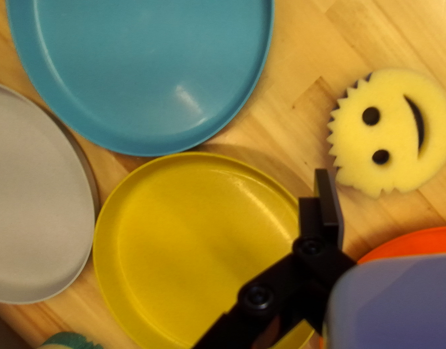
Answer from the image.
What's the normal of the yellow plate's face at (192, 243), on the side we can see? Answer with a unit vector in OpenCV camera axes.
(-0.32, 0.23, -0.92)
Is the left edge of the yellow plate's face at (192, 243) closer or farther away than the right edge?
farther away
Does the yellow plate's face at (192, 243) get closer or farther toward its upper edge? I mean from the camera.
closer
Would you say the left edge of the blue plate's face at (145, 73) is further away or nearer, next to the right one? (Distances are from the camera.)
further away
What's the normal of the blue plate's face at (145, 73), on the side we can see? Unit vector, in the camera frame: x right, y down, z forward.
(-0.32, 0.23, -0.92)
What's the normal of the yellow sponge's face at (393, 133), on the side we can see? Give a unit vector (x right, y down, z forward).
(-0.33, 0.22, -0.92)
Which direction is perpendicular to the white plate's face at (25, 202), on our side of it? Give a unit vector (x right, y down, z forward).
(-0.32, 0.23, -0.92)
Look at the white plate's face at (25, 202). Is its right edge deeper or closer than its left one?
closer
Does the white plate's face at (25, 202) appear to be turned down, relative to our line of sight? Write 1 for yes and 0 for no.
1
